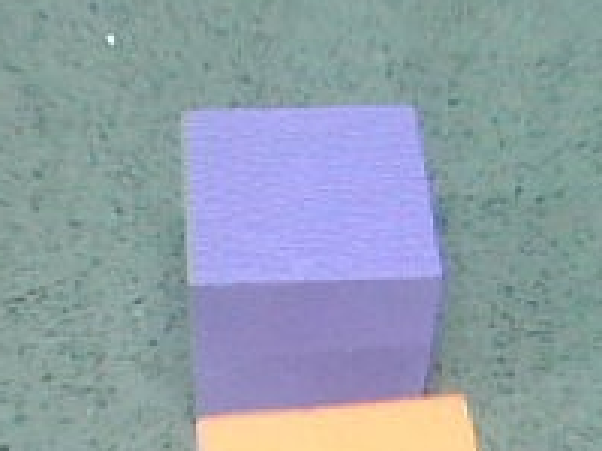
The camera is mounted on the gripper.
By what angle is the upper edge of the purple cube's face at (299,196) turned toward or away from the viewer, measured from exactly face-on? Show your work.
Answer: Normal (right, down, forward): x=0.02, y=-0.69, z=-0.72
Result: 45° away
